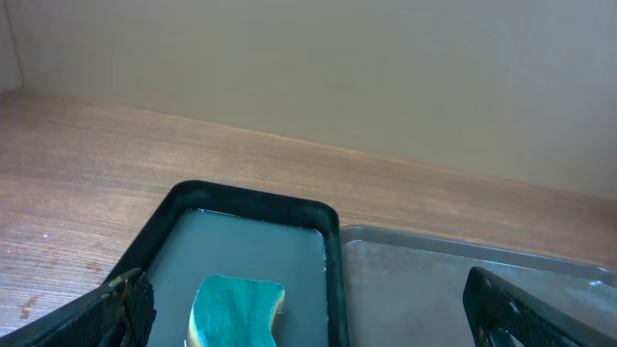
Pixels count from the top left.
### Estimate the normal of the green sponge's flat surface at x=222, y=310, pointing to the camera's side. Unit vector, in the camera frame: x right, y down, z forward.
[0.22, -0.87, -0.45]

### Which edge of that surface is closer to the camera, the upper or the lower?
lower

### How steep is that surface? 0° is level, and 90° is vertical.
3°

